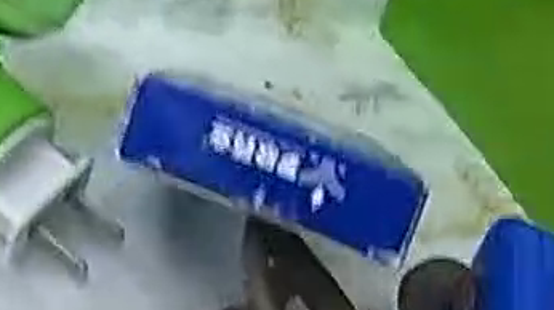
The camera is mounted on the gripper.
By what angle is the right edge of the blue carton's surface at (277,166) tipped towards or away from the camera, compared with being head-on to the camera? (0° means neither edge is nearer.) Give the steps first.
Normal (right, down, forward): x=0.03, y=0.03, z=-1.00
Result: 2° away from the camera
